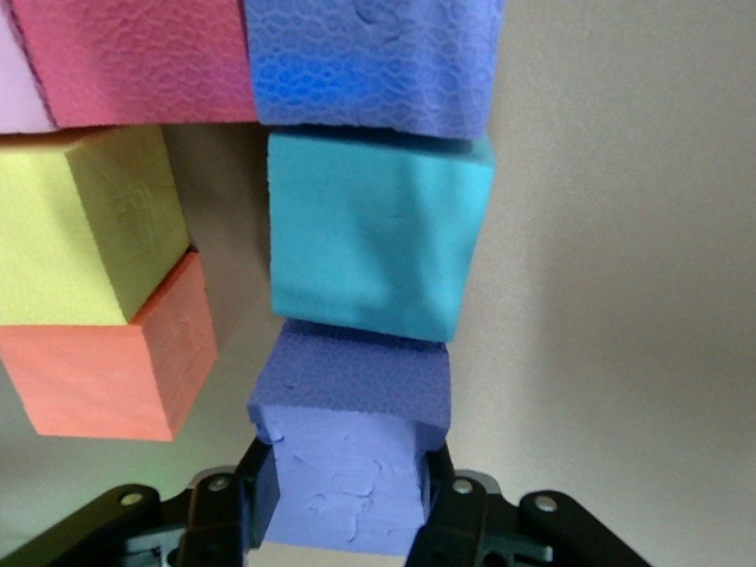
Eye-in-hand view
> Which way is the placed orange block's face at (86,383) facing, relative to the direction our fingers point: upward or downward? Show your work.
Normal (right, down, forward): [-0.04, 0.51, -0.86]
Fingers: [0.01, -0.08, 1.00]
Result: Down.
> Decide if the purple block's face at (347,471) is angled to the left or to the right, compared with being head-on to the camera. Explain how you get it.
Normal (right, down, forward): [-0.08, 0.46, -0.89]
Result: Left.
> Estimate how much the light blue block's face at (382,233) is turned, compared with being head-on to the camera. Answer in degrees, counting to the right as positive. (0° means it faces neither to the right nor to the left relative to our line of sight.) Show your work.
Normal (right, down, forward): [-0.14, 0.51, -0.85]
Result: -8
